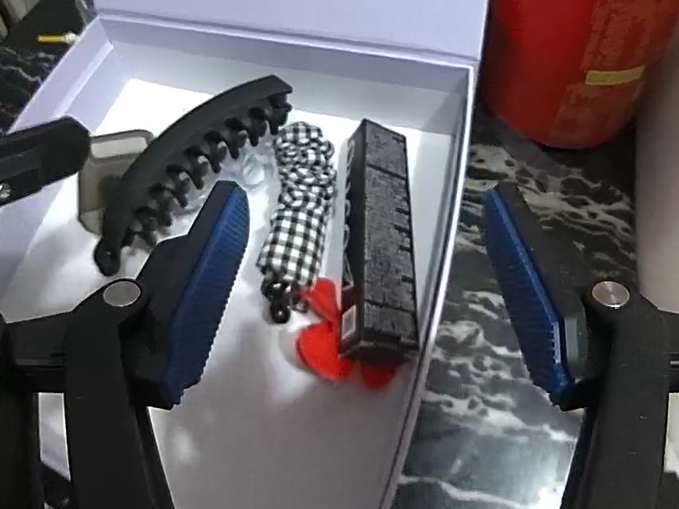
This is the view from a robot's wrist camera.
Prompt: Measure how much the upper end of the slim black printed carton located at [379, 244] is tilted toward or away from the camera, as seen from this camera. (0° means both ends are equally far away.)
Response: 37° away

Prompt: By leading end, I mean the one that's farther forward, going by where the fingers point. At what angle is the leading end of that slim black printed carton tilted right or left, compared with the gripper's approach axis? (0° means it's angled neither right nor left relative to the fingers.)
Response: 0°

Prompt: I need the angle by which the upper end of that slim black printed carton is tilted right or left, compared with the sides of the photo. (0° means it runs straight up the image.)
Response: 1° left

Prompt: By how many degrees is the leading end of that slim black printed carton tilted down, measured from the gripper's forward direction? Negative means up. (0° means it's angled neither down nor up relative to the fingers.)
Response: -20

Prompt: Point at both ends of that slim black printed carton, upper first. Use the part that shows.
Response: [376, 119] and [381, 368]

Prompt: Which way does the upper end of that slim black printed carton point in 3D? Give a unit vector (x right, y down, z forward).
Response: [0.04, -0.84, 0.55]

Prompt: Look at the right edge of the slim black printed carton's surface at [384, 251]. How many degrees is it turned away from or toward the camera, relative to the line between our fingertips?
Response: 31° away

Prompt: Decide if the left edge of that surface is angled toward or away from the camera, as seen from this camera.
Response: Toward

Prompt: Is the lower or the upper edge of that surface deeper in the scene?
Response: Upper

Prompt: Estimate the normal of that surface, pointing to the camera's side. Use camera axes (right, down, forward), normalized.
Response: [0.49, -0.46, -0.74]

